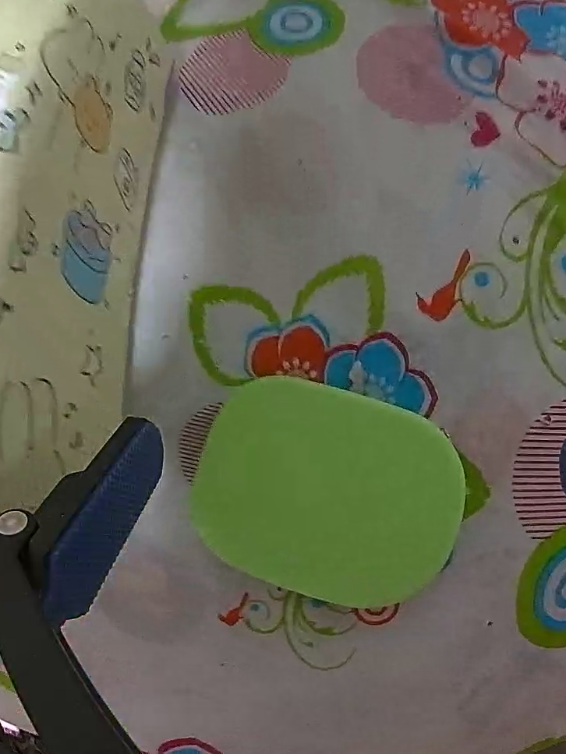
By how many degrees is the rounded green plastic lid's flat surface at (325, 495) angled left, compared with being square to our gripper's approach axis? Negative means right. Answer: 3
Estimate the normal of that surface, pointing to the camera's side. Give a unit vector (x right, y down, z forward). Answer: [-0.18, -0.14, -0.97]
